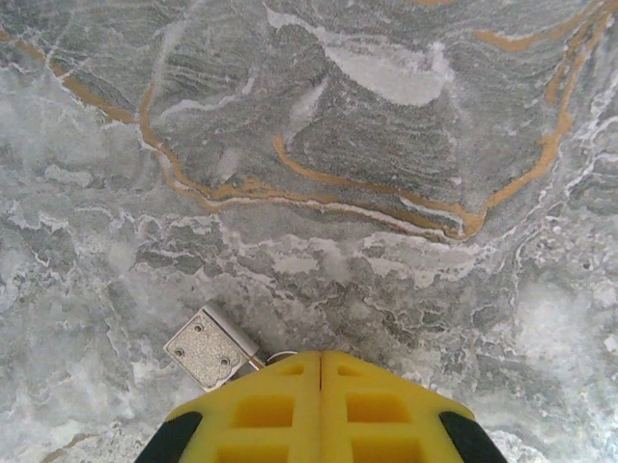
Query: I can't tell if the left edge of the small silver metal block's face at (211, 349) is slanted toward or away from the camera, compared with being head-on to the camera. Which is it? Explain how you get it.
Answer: Normal (right, down, forward): [-0.17, 0.17, -0.97]
Result: Away.
